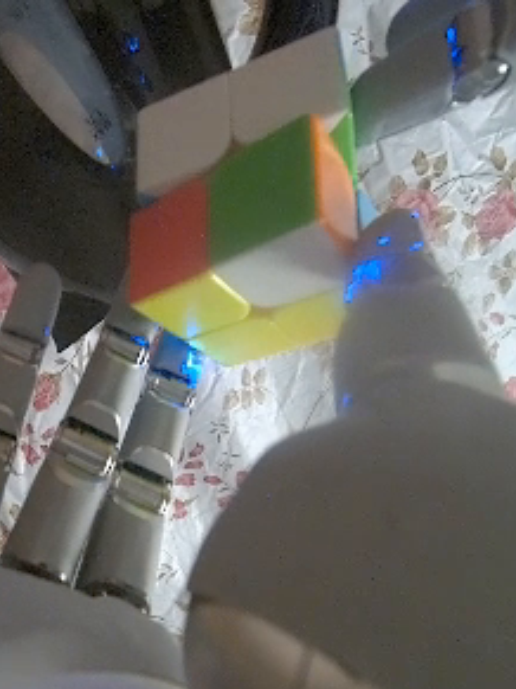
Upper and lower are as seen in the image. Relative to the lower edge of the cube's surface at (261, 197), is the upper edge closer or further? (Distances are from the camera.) Further.
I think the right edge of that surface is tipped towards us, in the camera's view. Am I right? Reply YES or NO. YES
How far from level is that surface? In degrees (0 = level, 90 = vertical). 37 deg.
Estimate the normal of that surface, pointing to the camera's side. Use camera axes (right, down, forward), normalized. [-0.40, -0.36, -0.85]
